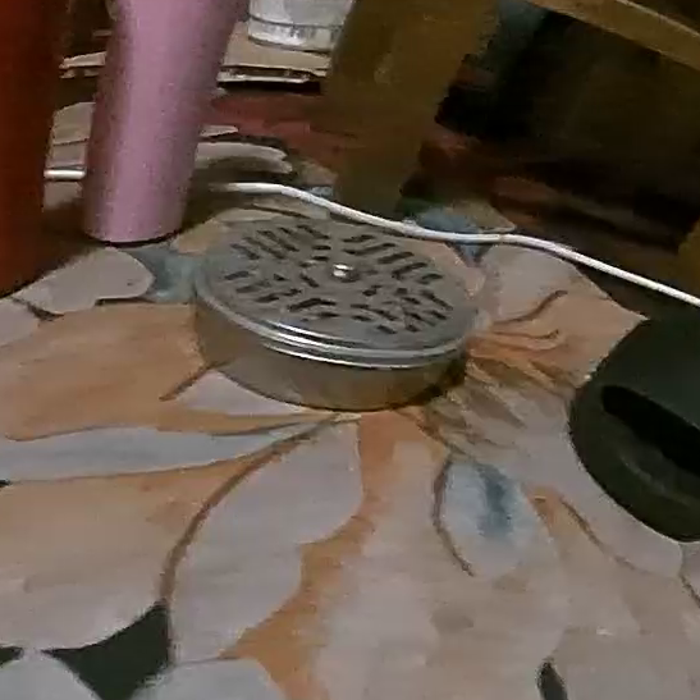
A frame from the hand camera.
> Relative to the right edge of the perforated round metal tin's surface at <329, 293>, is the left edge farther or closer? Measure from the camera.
Closer
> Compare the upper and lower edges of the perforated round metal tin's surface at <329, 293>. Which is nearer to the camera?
The lower edge
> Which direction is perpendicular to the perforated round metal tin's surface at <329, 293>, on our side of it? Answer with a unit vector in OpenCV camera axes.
(0.25, -0.81, -0.54)
